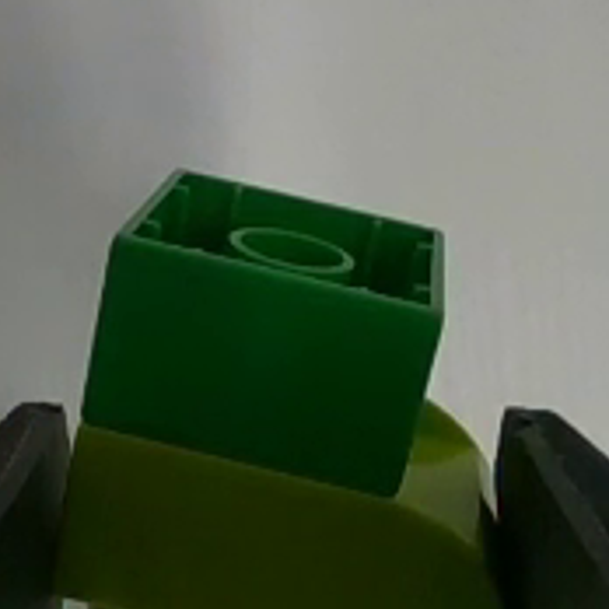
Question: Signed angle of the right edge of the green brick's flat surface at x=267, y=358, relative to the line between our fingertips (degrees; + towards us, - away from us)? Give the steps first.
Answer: Normal (right, down, forward): [-0.10, 0.32, -0.94]
Line between the fingertips: [1.00, -0.01, 0.00]
Result: 6

